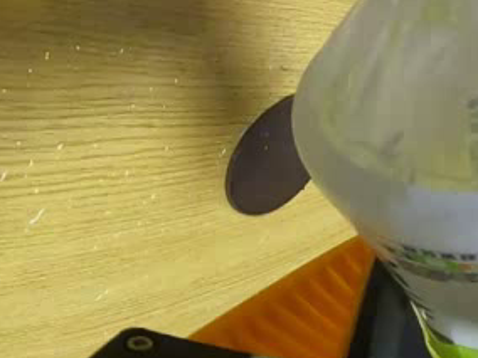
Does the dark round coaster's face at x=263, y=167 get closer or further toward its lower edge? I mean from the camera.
further
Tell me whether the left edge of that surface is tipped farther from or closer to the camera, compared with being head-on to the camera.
closer to the camera
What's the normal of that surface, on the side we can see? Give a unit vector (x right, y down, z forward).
x=0.68, y=0.44, z=-0.59
